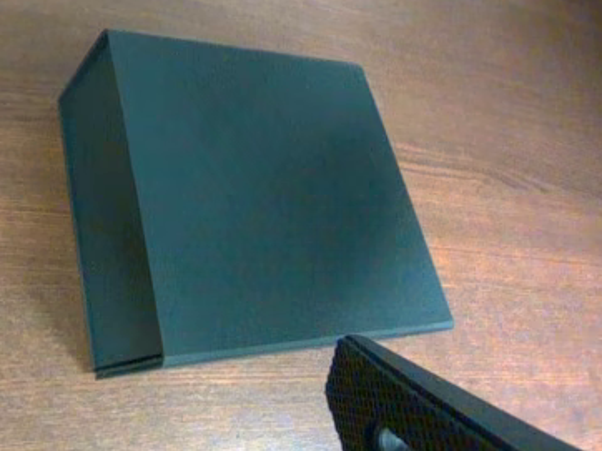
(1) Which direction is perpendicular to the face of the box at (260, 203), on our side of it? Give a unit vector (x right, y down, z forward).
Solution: x=0.67, y=-0.31, z=-0.67
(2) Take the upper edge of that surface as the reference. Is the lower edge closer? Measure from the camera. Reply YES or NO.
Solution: YES
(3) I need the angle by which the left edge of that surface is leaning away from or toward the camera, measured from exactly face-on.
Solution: Toward by 42°
